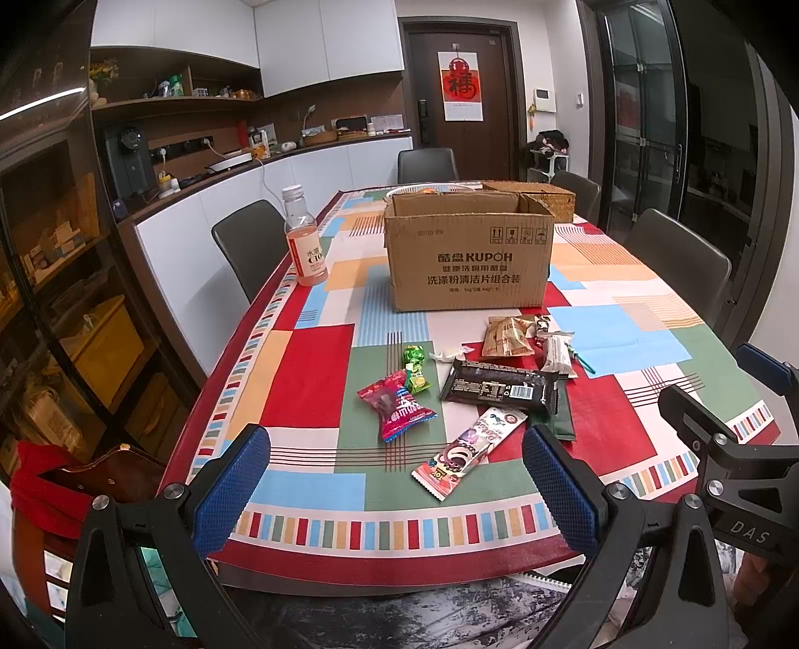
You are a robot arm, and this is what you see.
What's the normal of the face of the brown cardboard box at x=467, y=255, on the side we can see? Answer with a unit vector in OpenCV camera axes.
[-0.06, 0.61, -0.79]

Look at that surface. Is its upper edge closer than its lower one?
Yep

